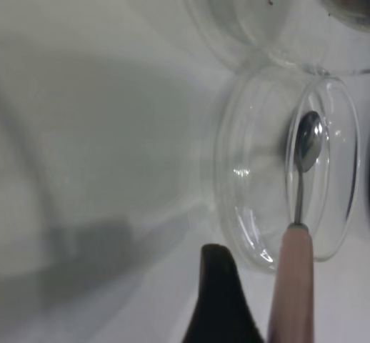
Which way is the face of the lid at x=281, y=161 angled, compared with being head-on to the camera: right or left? right
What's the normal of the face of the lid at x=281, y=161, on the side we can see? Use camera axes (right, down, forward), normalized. [0.78, 0.08, -0.62]
